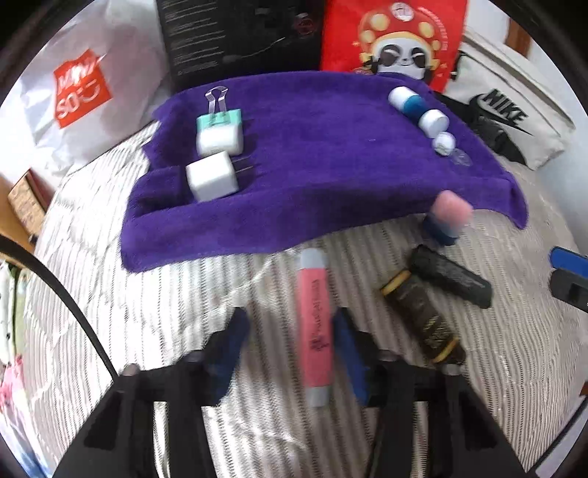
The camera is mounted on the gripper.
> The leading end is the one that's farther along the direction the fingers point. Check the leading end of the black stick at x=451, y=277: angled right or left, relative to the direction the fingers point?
left
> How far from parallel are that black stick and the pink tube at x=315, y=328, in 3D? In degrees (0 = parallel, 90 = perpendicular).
61 deg
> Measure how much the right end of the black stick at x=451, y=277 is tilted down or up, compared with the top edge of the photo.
29 deg down
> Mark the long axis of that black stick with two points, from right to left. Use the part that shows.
x=493, y=302 and x=408, y=254
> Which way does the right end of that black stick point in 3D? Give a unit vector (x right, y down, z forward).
[0.89, 0.40, -0.21]
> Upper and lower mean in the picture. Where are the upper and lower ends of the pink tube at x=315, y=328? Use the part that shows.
x=311, y=248 and x=317, y=407
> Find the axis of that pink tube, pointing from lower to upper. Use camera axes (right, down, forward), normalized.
[-0.03, -0.92, 0.40]
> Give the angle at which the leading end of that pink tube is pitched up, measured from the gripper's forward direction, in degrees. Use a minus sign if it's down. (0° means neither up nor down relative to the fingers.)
55
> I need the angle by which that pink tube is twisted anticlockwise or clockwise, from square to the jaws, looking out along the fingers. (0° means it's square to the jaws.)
2 deg anticlockwise
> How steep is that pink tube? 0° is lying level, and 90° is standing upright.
5 deg
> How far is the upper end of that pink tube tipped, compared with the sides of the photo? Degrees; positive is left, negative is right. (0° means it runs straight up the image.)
2
